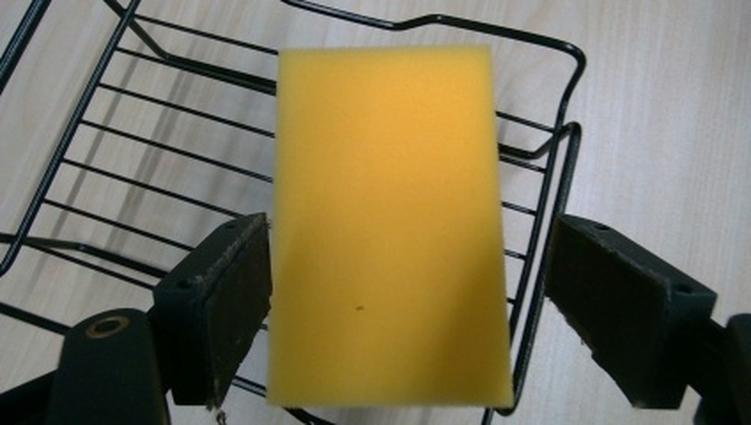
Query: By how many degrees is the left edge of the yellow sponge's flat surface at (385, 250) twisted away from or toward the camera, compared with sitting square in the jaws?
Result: 0 degrees
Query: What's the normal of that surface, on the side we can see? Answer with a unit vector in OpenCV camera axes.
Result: [-0.01, -0.18, -0.98]
